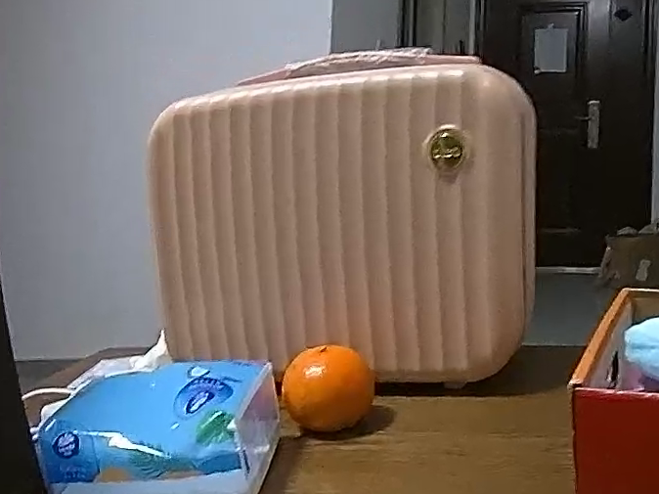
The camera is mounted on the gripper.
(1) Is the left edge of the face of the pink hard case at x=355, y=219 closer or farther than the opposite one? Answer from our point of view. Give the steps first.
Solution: Normal (right, down, forward): x=-0.36, y=0.15, z=-0.92
Result: farther
